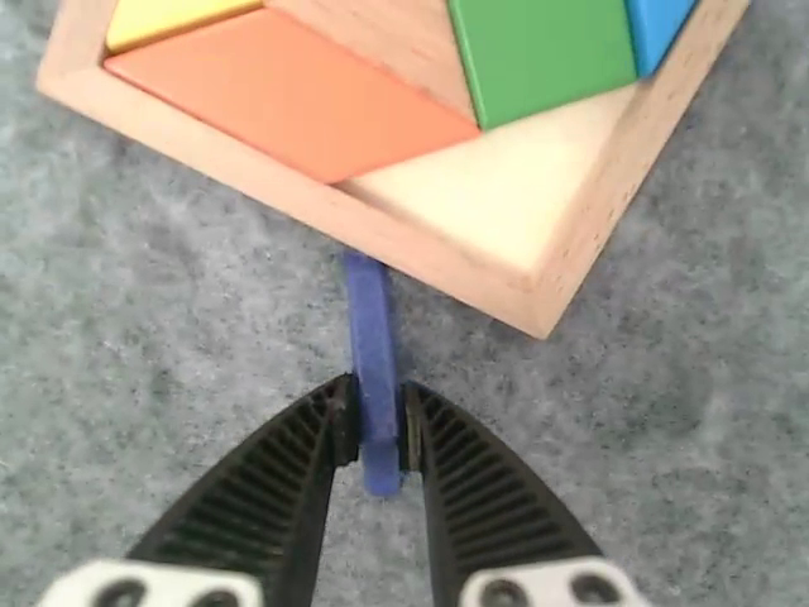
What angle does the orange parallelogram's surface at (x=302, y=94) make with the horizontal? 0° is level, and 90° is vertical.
1°
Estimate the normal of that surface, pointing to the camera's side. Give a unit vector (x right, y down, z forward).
x=0.11, y=0.25, z=-0.96
